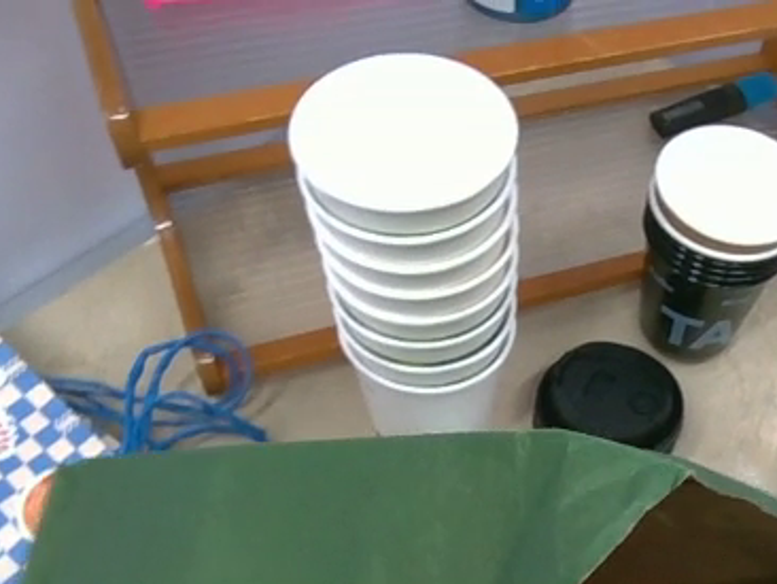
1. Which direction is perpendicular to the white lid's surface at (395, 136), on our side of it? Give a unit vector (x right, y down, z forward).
[-0.06, -0.62, -0.78]
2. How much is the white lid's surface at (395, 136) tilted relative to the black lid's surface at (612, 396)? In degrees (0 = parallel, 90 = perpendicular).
4 degrees
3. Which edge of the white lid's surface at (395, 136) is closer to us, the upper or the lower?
the lower edge
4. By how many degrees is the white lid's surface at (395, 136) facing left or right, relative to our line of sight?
left by 4 degrees
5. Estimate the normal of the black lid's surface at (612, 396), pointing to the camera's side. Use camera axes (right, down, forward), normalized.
[-0.07, -0.68, -0.73]
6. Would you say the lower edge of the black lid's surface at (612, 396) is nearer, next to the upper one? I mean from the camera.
yes
